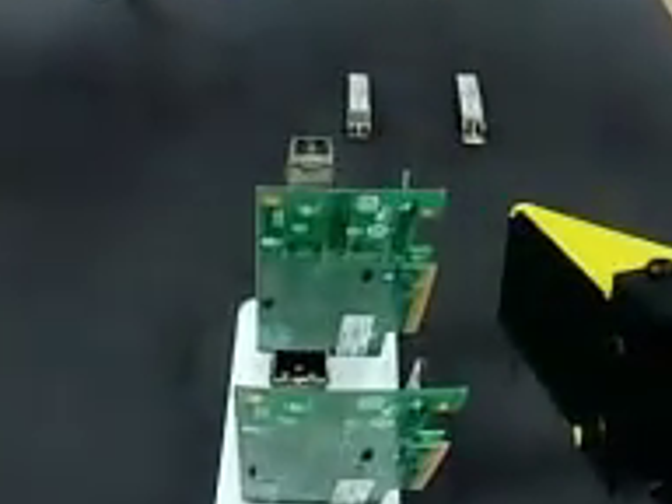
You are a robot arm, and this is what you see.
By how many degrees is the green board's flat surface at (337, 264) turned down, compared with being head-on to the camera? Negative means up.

55

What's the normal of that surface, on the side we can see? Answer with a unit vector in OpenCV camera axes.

[-0.01, 0.81, -0.58]

